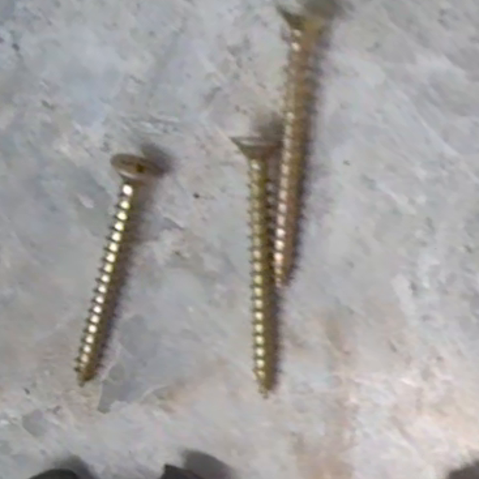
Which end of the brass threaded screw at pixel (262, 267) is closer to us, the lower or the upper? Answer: upper
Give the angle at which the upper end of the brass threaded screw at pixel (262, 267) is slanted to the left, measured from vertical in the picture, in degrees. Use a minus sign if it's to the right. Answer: 1
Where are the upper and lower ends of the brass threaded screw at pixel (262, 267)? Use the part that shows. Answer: (260, 137) and (263, 393)
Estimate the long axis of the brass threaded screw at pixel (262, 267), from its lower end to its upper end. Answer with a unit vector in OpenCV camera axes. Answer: (0.01, -0.98, -0.19)
